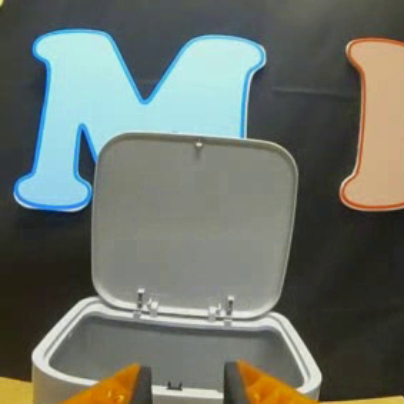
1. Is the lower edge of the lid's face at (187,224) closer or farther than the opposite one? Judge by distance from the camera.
farther
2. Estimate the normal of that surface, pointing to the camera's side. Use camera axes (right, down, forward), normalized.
[0.01, 0.17, -0.98]
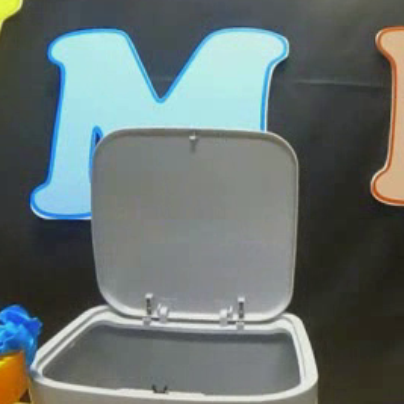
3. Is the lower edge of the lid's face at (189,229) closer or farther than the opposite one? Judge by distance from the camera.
farther
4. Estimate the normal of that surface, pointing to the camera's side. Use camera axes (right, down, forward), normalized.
[-0.11, 0.14, -0.98]
